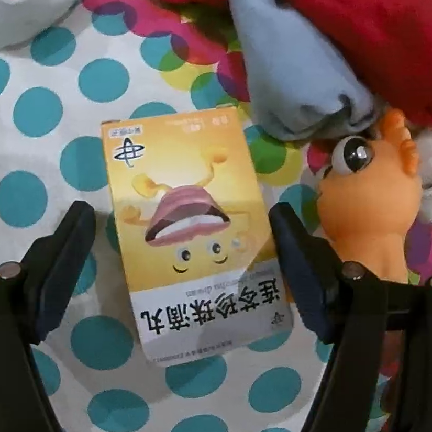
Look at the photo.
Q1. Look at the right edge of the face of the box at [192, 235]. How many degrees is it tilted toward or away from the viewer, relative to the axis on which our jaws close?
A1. 6° away.

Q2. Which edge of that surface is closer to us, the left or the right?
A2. Left.

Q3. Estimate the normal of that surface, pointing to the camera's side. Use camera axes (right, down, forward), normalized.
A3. x=0.23, y=-0.13, z=-0.96

